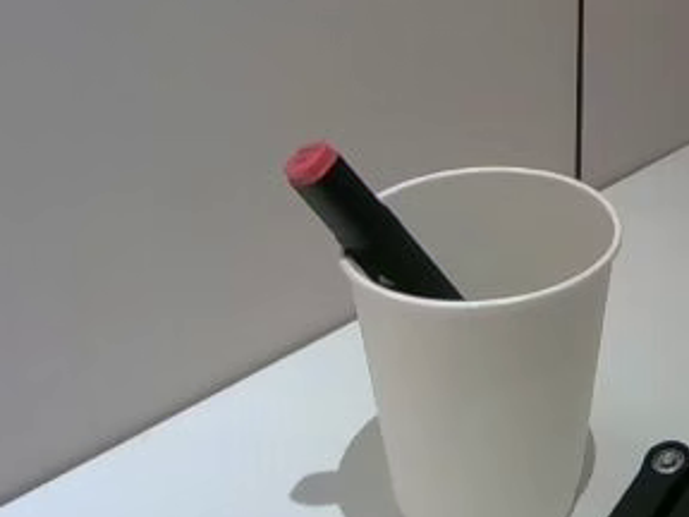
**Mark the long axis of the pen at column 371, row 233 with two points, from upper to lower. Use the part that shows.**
column 294, row 152 and column 446, row 311

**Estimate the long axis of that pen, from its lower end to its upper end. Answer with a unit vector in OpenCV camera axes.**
x=-0.59, y=-0.62, z=-0.51

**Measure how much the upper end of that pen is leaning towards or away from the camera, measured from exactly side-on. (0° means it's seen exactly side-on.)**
31° towards

